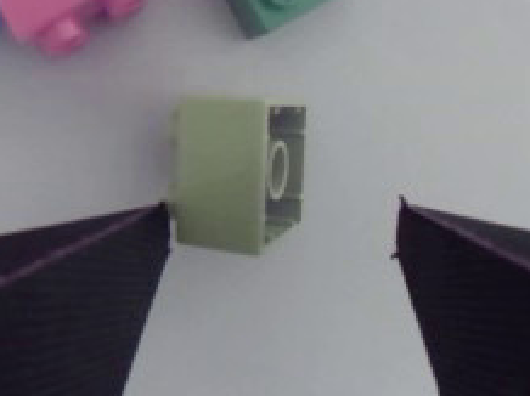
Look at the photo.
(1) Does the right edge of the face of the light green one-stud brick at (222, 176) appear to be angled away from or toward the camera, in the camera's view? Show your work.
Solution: Normal (right, down, forward): (-0.19, 0.22, -0.96)
Result: Toward.
